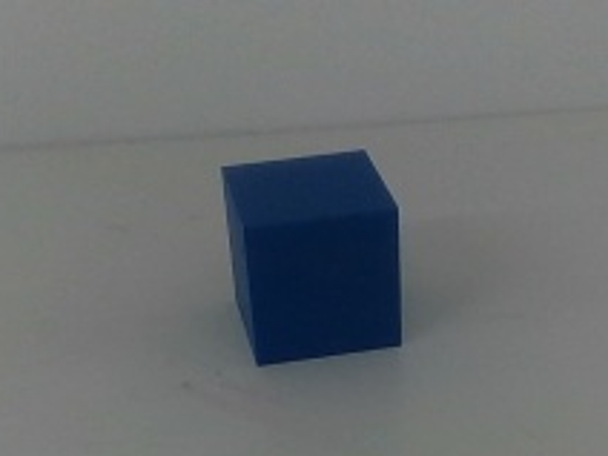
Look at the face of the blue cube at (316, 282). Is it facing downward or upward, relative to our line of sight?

down

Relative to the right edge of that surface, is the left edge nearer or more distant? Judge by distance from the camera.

nearer

